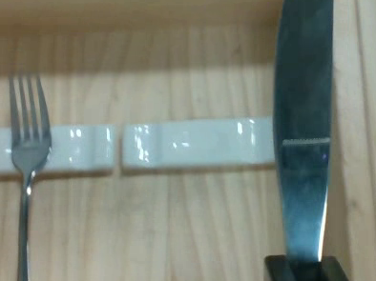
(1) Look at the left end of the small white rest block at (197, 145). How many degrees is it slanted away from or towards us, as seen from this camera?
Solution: 4° away.
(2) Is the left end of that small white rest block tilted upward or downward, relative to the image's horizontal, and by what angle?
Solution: 4° down.
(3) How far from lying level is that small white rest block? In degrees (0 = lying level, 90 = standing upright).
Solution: 0°.
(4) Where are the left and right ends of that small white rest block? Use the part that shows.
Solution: (122, 149) and (272, 140)
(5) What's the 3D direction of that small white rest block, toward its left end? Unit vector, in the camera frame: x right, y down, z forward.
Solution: (-0.99, 0.07, 0.08)
